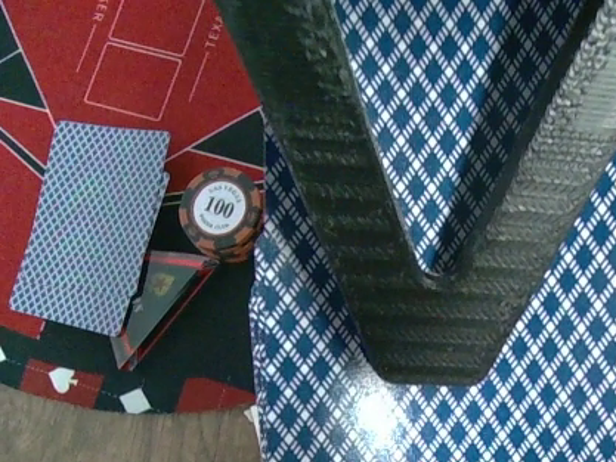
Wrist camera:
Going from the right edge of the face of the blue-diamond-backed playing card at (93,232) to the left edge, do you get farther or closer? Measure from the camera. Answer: Farther
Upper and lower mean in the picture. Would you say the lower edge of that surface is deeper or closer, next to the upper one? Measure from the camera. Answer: Closer
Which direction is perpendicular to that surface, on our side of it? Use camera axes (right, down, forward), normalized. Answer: (-0.35, -0.32, -0.88)
